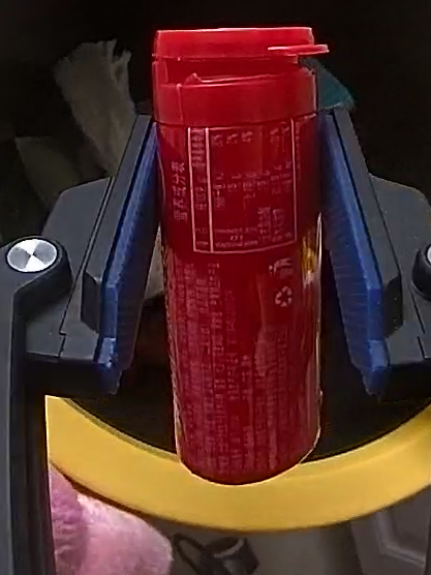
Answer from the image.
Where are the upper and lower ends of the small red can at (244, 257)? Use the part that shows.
(237, 28) and (251, 482)
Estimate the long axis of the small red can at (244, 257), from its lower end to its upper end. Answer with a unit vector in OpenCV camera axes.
[-0.03, -0.92, -0.39]
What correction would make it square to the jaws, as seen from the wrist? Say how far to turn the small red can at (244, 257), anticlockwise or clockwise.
turn it clockwise by 2 deg
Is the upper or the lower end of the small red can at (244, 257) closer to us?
the upper end
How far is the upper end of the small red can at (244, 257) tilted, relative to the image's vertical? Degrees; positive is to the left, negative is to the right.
2
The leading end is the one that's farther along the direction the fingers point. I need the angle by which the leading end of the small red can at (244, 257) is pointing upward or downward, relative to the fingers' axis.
upward by 71 deg
